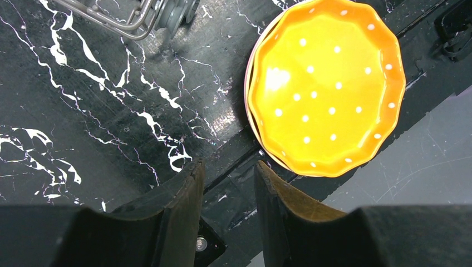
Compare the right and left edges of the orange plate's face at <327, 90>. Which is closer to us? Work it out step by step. Normal (right, down, forward): x=0.25, y=0.15, z=-0.96
Result: left
